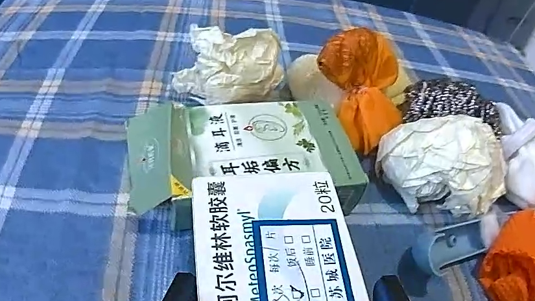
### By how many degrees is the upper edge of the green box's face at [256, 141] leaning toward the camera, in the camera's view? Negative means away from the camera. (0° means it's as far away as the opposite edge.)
-44

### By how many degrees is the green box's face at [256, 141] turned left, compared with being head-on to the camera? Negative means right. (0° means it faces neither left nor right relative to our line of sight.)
-10

